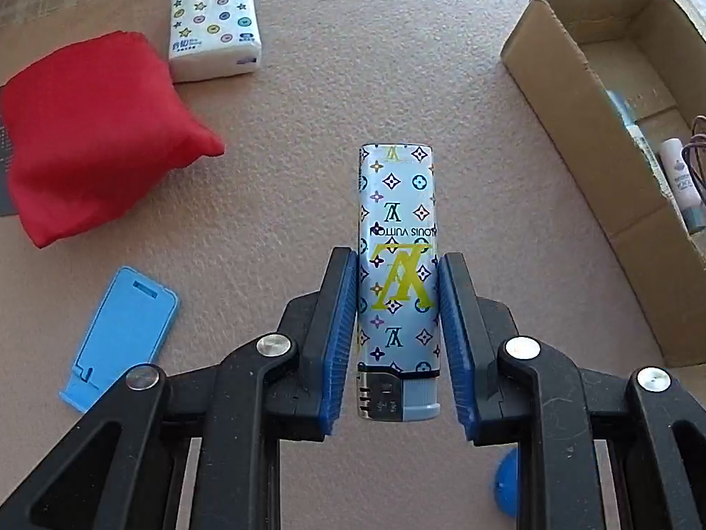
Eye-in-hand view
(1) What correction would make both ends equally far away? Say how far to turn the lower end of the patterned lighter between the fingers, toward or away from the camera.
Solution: turn it 7 deg away from the camera
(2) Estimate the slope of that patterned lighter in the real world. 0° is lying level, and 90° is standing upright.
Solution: 6 deg
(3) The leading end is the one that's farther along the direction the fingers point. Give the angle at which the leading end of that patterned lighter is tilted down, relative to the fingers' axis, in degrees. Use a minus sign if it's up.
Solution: -50
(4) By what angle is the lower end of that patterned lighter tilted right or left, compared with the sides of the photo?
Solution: 1 deg right
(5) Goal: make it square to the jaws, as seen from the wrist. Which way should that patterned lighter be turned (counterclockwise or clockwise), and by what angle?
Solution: turn it 1 deg clockwise
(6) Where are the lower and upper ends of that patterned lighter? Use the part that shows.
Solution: 400,421 and 397,144
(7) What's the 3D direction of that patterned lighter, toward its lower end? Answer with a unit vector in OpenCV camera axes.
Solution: (-0.02, 0.99, -0.15)
